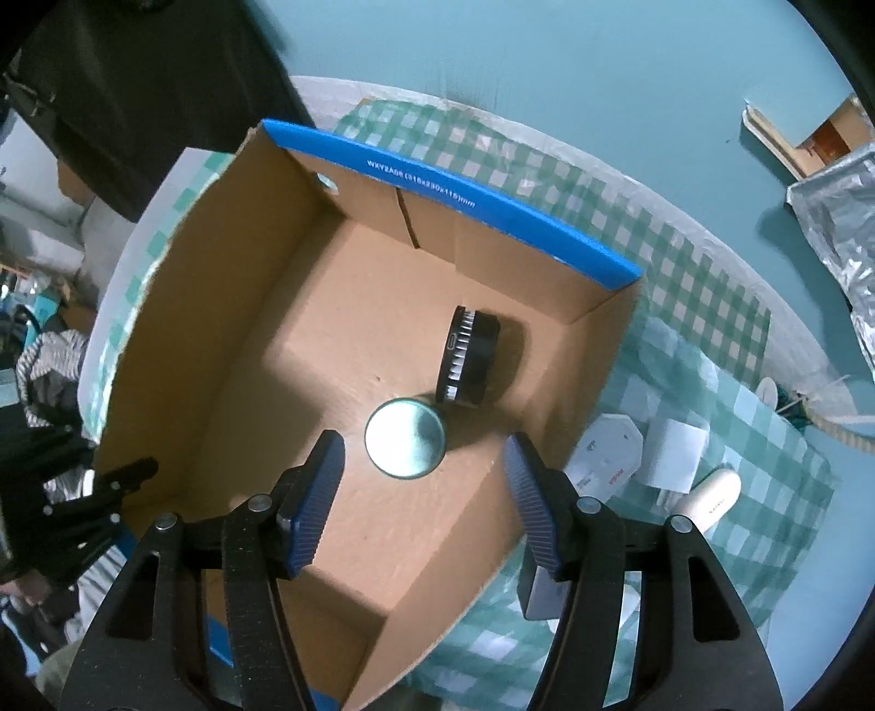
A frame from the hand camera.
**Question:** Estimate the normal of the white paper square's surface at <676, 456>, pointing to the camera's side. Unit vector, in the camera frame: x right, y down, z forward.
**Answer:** (-0.08, -0.09, -0.99)

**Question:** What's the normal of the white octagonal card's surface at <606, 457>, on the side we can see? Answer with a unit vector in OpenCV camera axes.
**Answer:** (-0.04, -0.12, -0.99)

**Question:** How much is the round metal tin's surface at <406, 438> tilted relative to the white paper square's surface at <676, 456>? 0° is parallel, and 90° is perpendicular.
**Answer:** 2°

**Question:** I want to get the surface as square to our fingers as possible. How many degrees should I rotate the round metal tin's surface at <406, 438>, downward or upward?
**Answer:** Turn it downward by 22°

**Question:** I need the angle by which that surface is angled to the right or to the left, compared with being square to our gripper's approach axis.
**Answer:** To the left by 6°

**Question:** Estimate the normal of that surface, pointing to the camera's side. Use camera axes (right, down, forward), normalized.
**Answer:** (-0.05, -0.11, -0.99)

